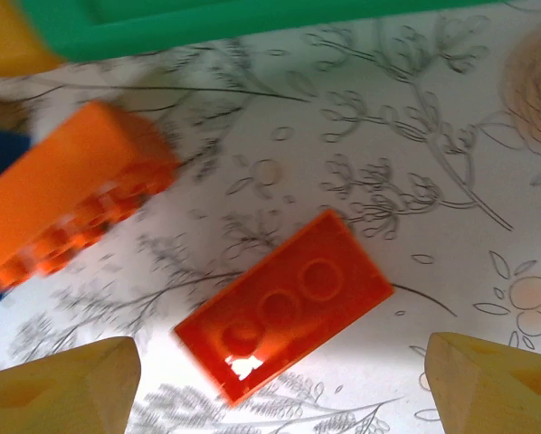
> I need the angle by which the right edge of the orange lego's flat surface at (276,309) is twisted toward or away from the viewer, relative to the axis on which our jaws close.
Toward by 5 degrees.
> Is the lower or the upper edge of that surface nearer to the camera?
Upper.
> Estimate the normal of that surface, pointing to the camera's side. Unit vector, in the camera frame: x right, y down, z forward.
x=-0.11, y=0.13, z=-0.99
